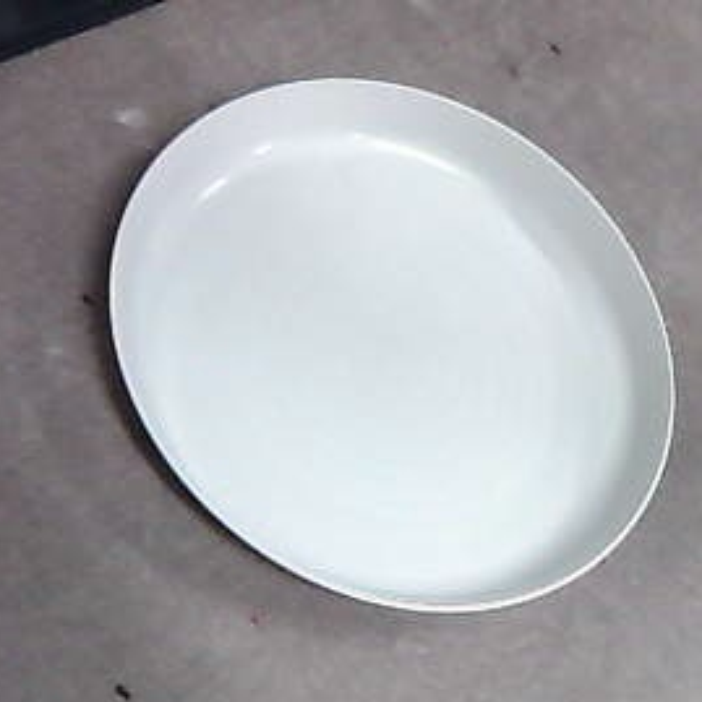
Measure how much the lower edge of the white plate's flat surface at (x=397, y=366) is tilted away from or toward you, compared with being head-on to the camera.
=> 29 degrees toward
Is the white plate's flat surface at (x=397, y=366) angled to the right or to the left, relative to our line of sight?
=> Right
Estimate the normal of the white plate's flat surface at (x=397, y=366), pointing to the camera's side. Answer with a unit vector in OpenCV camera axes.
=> [0.28, -0.47, -0.84]
